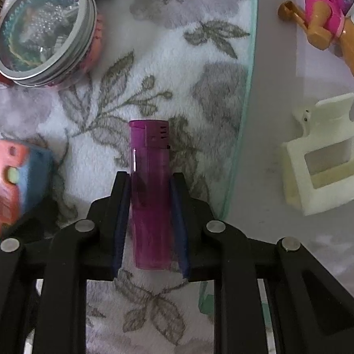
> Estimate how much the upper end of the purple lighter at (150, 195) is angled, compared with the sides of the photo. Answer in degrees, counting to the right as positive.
-1
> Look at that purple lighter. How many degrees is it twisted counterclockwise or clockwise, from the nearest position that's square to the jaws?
1° CCW
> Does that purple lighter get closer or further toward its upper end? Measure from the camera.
closer
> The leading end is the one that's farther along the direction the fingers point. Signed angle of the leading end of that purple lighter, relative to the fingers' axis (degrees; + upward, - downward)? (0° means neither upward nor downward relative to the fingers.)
68
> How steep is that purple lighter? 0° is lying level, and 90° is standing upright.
1°
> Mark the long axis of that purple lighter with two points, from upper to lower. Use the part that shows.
(149, 120) and (151, 269)
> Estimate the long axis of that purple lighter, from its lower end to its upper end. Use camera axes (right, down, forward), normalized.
[-0.02, -0.99, -0.12]
